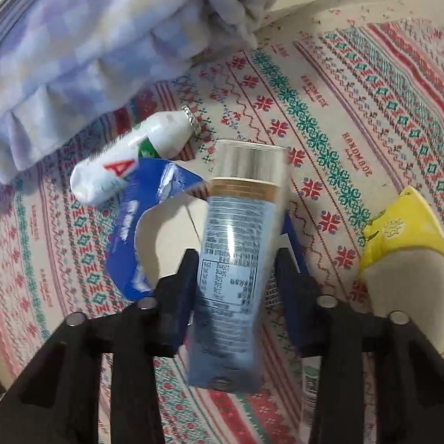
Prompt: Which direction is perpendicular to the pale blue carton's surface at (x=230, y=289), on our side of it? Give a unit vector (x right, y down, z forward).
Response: [-0.19, -0.20, -0.96]

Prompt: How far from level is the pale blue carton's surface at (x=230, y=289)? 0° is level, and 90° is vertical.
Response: 2°

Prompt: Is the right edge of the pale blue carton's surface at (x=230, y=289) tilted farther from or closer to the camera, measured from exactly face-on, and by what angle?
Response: 9° closer

